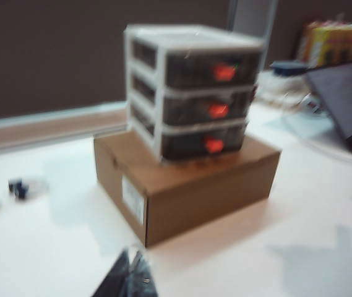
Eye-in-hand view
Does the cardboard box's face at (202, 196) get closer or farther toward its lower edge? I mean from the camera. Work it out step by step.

Normal (right, down, forward): [0.56, 0.41, -0.72]
Result: Farther

